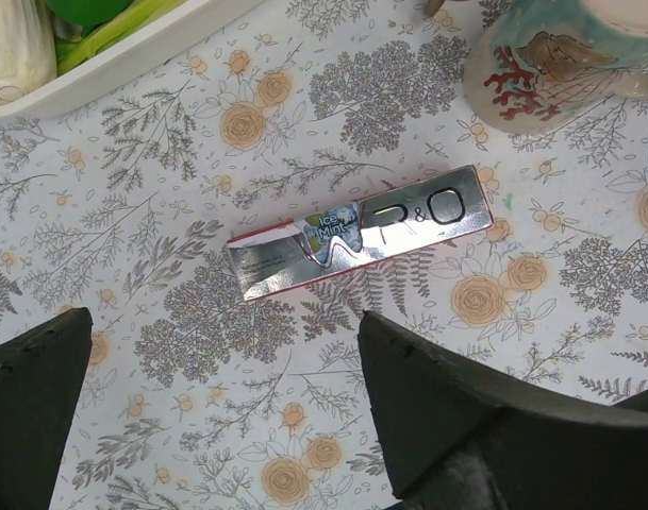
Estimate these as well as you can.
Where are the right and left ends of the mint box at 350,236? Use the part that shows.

484,192 and 233,275

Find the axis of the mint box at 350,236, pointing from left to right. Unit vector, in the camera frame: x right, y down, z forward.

x=0.95, y=-0.32, z=0.03

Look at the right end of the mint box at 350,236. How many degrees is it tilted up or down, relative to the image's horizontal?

18 degrees up

